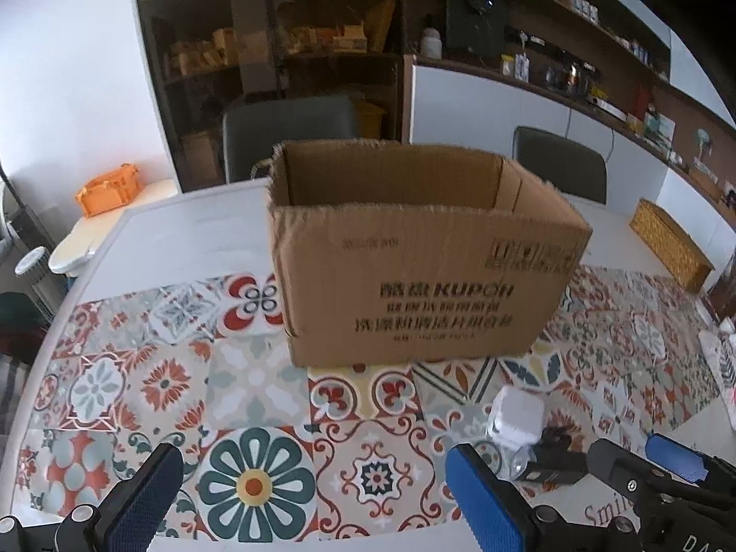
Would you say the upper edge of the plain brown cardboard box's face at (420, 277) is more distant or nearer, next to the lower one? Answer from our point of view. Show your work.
Normal (right, down, forward): (0.13, 0.64, -0.76)
Result: Nearer.
